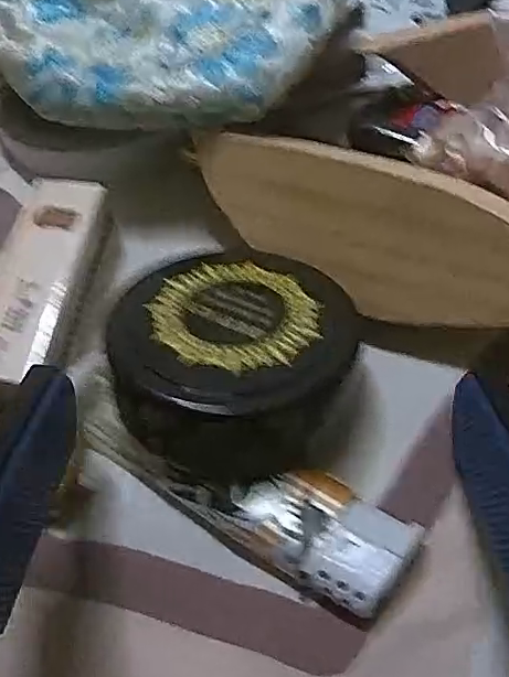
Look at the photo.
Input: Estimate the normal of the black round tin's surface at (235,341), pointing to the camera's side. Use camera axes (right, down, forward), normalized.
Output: [0.01, -0.74, -0.67]
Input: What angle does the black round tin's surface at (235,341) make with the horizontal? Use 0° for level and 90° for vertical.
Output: 19 deg
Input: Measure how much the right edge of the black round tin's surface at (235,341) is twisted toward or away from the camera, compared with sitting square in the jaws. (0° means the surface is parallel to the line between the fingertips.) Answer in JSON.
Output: {"direction": "away", "degrees": 1}
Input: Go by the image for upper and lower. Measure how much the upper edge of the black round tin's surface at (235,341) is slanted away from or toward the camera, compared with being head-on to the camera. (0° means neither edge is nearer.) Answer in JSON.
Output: {"direction": "away", "degrees": 48}
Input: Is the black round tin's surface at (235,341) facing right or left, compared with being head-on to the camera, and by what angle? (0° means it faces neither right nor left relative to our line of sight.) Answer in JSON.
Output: {"direction": "left", "degrees": 1}
